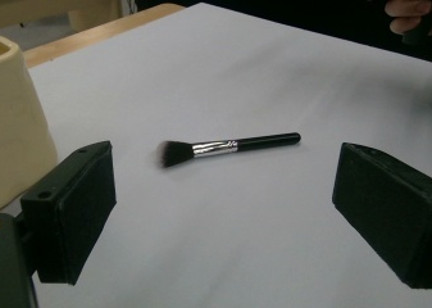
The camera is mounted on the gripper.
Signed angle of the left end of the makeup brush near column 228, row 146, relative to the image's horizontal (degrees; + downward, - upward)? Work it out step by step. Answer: Ends: left column 159, row 154; right column 300, row 138
Result: 7
